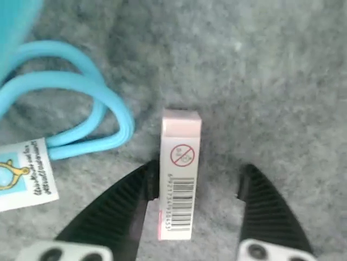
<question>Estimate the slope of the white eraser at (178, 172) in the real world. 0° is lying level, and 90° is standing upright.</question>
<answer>2°</answer>
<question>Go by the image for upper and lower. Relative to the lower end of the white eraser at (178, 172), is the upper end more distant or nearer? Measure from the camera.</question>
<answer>nearer</answer>
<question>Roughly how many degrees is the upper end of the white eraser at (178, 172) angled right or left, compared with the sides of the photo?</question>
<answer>right by 3°</answer>
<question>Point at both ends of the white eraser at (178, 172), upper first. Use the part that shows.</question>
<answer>(181, 110) and (175, 240)</answer>
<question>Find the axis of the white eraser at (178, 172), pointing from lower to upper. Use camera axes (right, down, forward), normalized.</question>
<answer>x=0.03, y=-0.93, z=-0.36</answer>
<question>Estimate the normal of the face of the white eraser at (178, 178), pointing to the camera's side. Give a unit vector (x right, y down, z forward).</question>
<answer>x=-0.02, y=0.36, z=-0.93</answer>
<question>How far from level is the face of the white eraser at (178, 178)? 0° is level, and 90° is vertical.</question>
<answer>2°</answer>
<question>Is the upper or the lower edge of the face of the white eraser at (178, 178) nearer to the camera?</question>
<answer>upper</answer>
